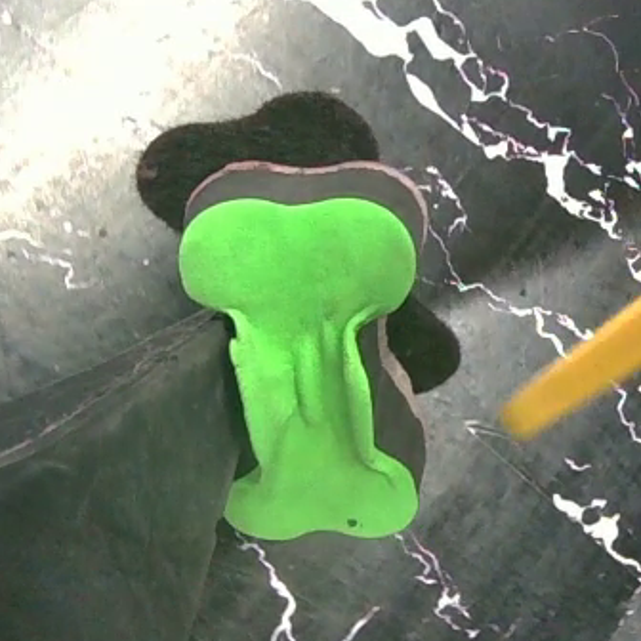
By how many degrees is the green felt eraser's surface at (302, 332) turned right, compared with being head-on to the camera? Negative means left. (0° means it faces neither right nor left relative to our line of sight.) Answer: -7
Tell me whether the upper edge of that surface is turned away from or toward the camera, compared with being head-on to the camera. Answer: toward
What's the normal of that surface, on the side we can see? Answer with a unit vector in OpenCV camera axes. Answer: [-0.08, 0.57, -0.81]
